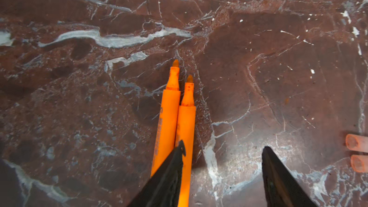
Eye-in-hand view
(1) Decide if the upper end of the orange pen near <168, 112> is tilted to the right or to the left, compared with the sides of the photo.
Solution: To the right
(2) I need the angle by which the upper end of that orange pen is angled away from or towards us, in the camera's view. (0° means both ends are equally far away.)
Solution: 5° towards us
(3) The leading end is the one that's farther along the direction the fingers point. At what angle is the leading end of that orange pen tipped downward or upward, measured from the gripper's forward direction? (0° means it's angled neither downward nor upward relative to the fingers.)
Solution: 52° upward
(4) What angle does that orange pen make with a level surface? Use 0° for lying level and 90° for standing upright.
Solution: 2°
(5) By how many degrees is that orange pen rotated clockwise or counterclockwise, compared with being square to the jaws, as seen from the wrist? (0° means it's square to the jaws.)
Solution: 8° clockwise
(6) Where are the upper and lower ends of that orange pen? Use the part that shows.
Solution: <176, 59> and <159, 176>
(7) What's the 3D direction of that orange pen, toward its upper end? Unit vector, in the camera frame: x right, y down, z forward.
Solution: x=0.12, y=-0.99, z=-0.03
